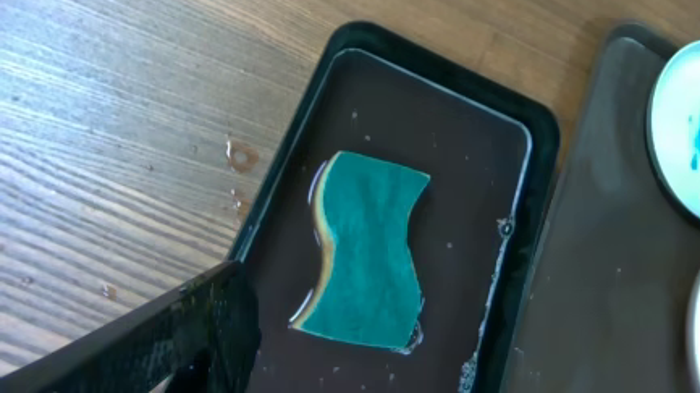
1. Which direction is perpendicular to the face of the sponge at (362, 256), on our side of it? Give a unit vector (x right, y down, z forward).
x=0.15, y=-0.13, z=-0.98
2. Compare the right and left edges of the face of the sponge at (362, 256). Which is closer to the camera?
left
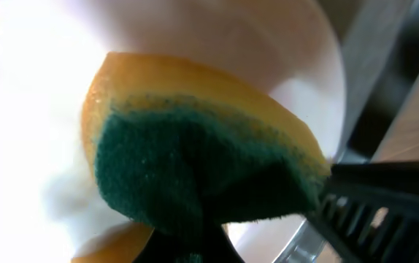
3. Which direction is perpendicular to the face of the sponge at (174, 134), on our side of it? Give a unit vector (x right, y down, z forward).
x=0.30, y=0.12, z=-0.94
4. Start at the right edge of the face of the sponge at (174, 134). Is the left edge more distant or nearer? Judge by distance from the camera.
nearer
